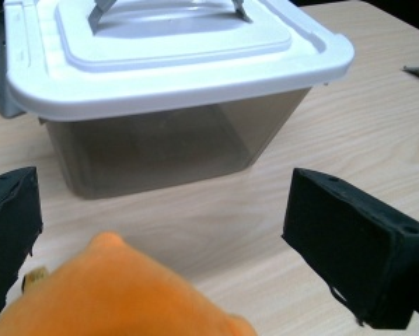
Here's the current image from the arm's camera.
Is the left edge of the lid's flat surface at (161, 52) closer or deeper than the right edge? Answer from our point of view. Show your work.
Normal (right, down, forward): (0.21, -0.64, -0.74)
Result: closer
